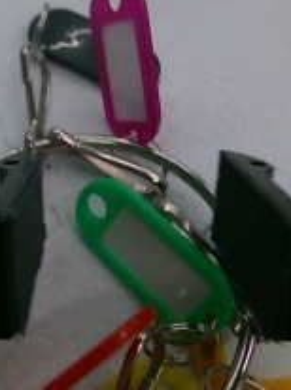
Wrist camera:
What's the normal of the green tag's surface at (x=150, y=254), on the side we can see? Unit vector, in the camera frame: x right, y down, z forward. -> (-0.47, 0.26, -0.84)
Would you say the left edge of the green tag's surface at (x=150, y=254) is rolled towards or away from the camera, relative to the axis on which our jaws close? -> Away
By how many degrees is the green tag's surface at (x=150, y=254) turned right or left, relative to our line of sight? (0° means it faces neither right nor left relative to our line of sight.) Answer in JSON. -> {"direction": "left", "degrees": 30}
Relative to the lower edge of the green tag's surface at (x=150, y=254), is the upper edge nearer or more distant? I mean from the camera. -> Nearer
